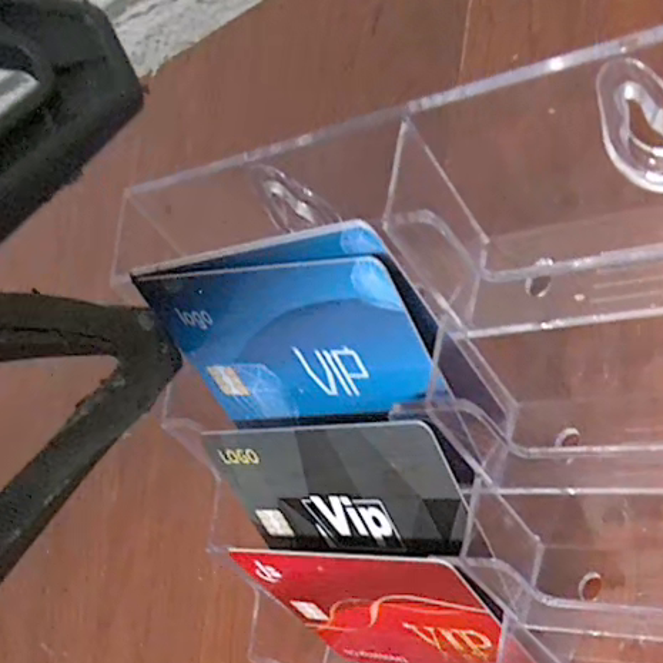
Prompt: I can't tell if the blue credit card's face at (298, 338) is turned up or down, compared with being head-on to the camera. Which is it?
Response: down

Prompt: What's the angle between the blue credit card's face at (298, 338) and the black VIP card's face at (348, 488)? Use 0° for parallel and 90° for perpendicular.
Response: 2 deg

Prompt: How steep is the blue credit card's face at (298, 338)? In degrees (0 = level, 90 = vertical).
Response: 52 deg

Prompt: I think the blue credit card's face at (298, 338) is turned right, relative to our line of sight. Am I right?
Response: nope

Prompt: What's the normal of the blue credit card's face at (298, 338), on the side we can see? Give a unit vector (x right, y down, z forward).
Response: (-0.60, 0.41, -0.68)

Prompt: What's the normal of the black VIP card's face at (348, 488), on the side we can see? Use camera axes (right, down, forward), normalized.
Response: (-0.60, 0.45, -0.66)

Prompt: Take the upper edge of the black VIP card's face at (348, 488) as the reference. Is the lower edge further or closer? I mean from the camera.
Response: further

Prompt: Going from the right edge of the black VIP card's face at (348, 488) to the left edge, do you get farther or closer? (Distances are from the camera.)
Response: farther

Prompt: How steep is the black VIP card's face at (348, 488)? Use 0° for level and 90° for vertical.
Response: 54 deg

